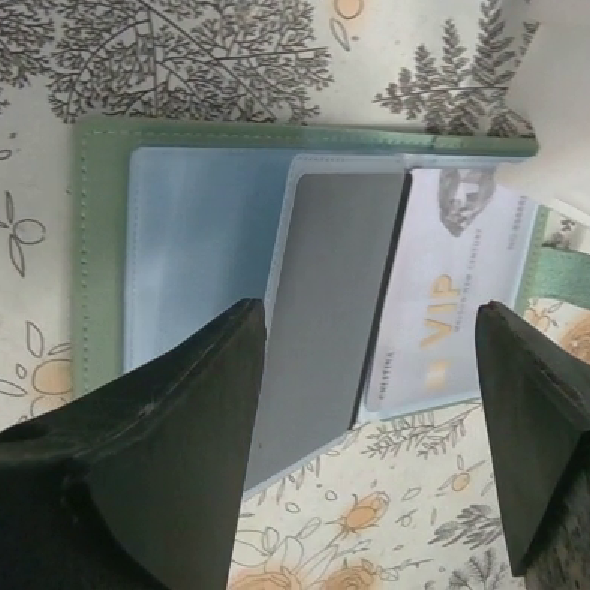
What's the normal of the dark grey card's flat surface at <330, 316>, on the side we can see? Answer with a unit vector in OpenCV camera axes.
(0.46, 0.45, -0.77)
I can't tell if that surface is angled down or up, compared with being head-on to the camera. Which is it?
Down
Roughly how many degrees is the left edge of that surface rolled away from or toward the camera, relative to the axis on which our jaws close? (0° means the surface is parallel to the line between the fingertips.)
33° toward the camera
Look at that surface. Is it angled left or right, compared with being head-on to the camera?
Right
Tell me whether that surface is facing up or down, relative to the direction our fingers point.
Up
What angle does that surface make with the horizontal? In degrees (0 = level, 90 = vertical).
5°
